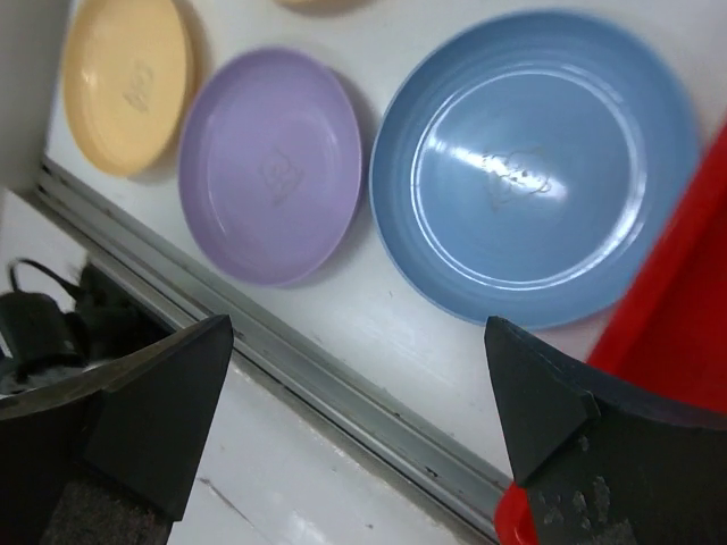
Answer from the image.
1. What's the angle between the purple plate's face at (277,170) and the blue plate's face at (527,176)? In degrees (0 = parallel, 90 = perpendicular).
1 degree
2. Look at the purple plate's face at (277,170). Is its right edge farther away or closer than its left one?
closer
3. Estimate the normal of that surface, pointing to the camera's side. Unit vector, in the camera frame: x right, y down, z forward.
(-0.48, 0.10, -0.87)
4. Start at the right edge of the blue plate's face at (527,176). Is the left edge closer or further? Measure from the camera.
further
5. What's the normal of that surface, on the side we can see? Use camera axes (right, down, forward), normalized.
(-0.48, 0.09, -0.87)
